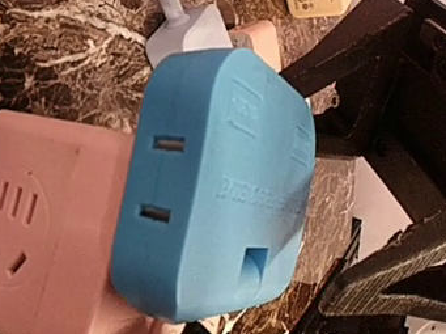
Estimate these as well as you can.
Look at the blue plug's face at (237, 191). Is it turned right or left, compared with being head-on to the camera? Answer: right
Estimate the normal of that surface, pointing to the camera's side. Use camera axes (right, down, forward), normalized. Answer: x=0.86, y=0.11, z=-0.49
